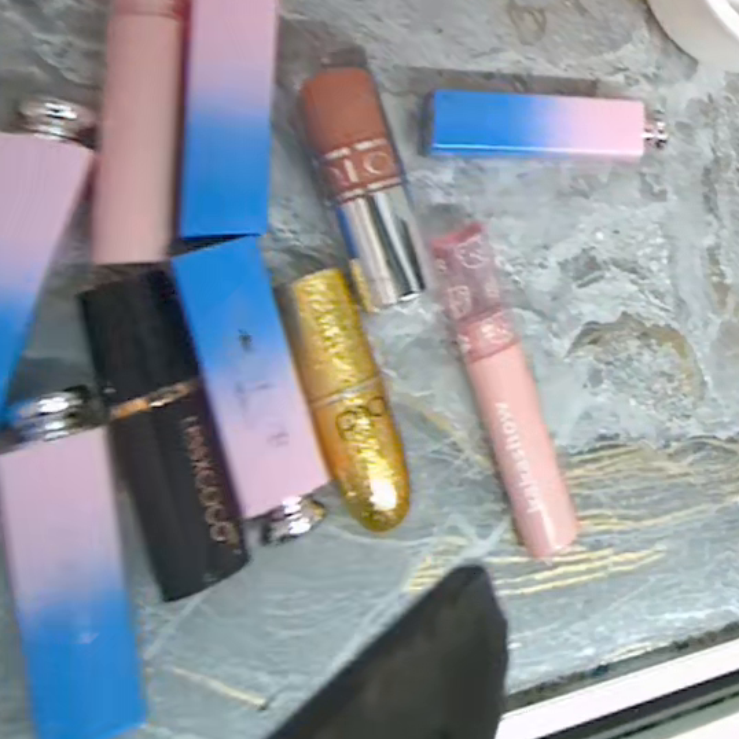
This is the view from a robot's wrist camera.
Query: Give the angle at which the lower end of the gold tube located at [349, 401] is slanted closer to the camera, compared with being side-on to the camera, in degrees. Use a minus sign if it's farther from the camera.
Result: -3
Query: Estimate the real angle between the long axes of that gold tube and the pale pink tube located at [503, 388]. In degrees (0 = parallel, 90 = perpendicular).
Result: 2 degrees
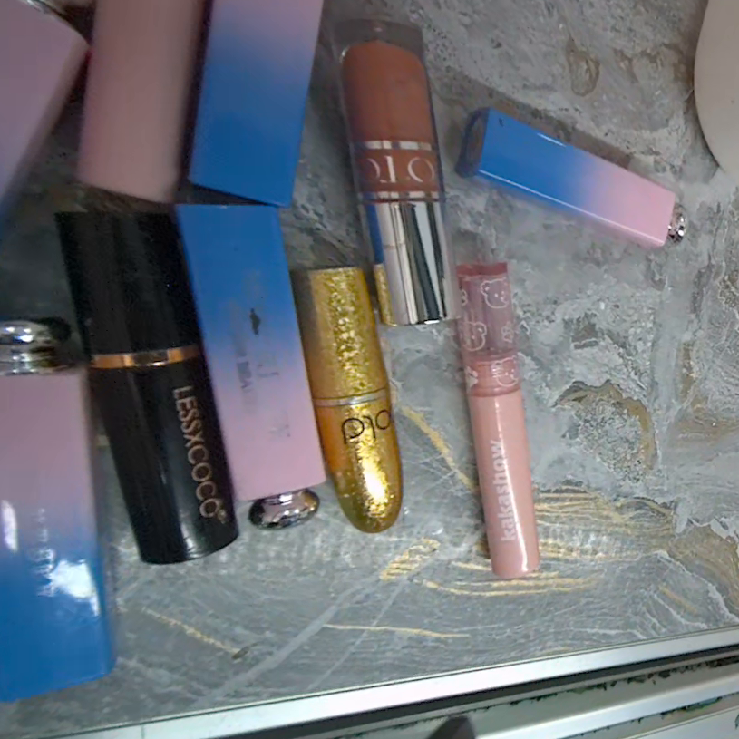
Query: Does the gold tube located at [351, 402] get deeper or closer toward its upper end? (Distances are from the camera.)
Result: closer
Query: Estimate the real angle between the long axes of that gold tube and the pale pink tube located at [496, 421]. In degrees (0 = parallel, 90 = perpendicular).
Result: 2 degrees
